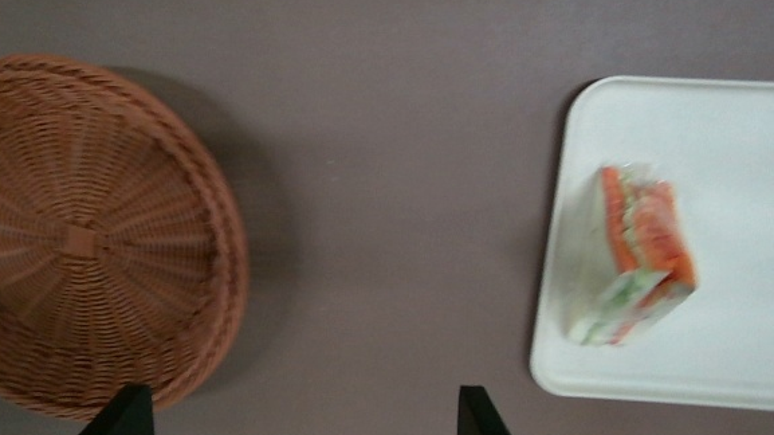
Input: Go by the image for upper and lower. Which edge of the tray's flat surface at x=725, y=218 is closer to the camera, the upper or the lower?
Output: upper
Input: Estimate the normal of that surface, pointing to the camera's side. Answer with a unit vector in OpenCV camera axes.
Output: x=0.01, y=0.25, z=-0.97
